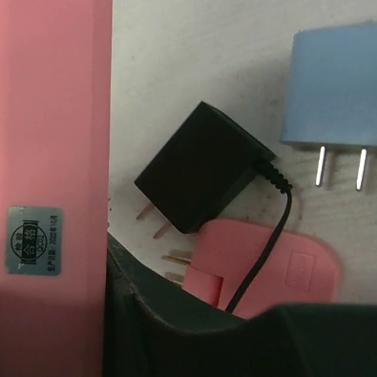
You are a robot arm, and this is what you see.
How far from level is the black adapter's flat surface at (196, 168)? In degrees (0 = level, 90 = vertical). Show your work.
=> Normal (right, down, forward): (-0.36, -0.02, -0.93)
Up: (-0.37, -0.03, -0.93)
Result: 1 degree
